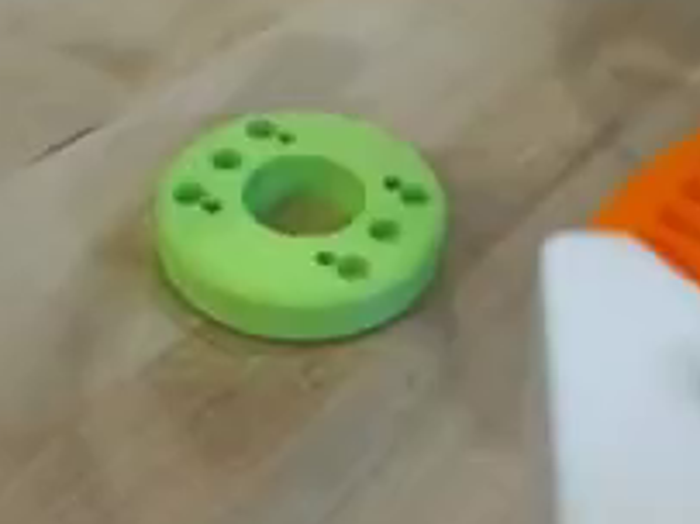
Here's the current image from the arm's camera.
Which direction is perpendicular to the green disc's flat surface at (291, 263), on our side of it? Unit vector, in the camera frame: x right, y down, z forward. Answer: (0.06, -0.70, -0.71)
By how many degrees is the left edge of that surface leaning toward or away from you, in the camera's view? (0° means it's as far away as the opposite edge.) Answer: toward by 3°
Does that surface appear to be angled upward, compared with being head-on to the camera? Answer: yep
